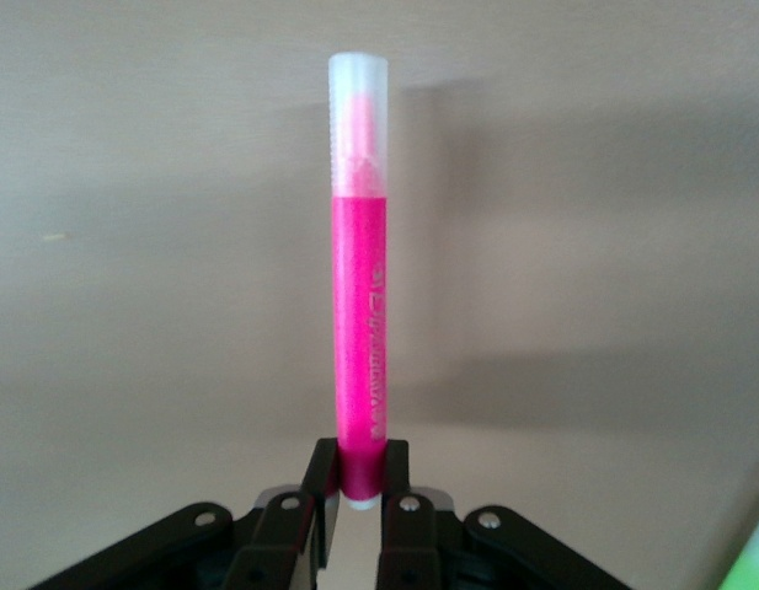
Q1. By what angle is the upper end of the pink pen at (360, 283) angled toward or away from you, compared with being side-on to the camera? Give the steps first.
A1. Ends: upper (361, 53); lower (360, 508)
Axis, lower to upper (right, down, forward): x=0.01, y=-0.98, z=-0.20
Result: Toward by 12 degrees.

